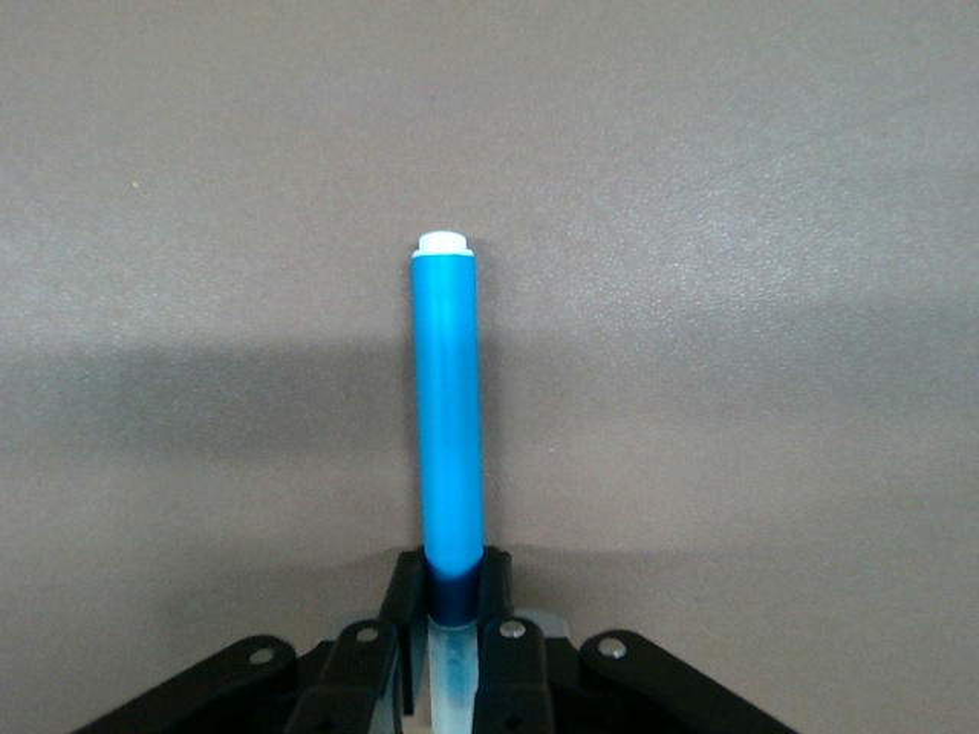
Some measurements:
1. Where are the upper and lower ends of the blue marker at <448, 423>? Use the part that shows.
<439, 231> and <459, 626>
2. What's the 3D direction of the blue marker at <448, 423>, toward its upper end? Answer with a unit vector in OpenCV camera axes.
[-0.04, -0.99, -0.11]
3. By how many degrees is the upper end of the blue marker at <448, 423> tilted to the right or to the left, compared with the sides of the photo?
3° to the left.
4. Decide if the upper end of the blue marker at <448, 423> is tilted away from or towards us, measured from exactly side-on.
Towards us.
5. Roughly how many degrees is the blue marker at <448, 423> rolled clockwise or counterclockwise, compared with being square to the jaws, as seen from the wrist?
2° counterclockwise.
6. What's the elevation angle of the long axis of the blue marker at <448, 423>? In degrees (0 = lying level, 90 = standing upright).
2°.
